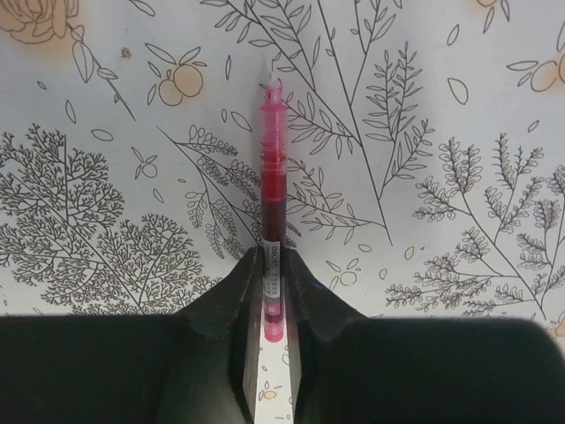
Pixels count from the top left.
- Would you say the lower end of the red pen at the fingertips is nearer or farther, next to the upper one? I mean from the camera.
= farther
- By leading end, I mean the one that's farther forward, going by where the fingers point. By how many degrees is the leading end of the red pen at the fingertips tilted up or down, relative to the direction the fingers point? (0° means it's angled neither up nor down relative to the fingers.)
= up by 64°
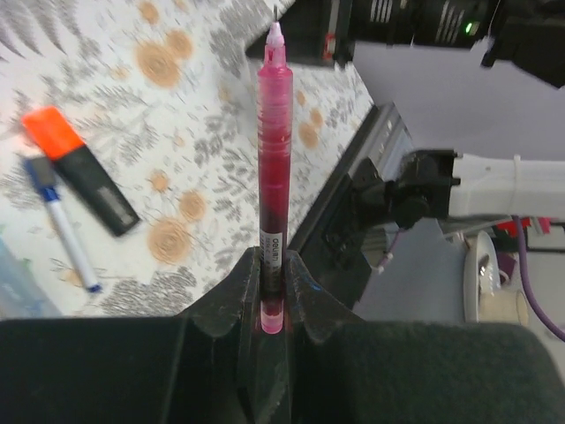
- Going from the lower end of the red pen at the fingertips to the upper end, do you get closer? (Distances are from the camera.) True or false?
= true
